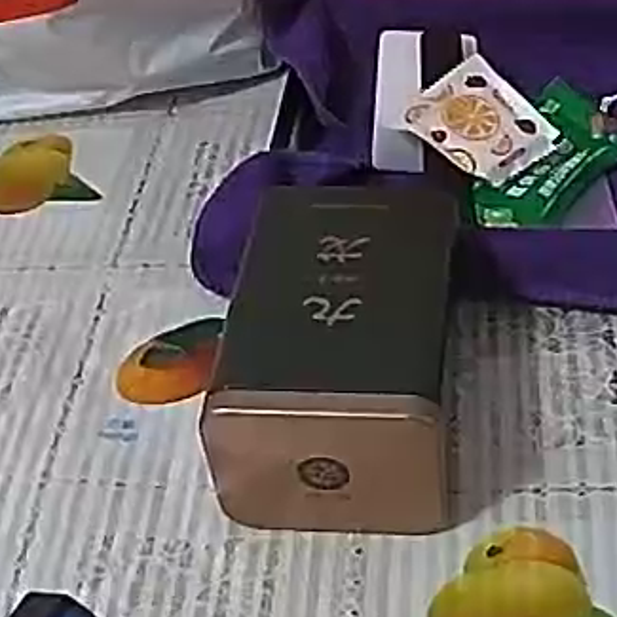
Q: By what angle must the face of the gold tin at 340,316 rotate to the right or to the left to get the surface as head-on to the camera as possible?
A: turn it to the right by 8 degrees
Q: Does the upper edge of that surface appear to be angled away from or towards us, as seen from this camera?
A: away from us
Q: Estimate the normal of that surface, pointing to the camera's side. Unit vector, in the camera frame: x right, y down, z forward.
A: x=-0.11, y=-0.72, z=-0.68
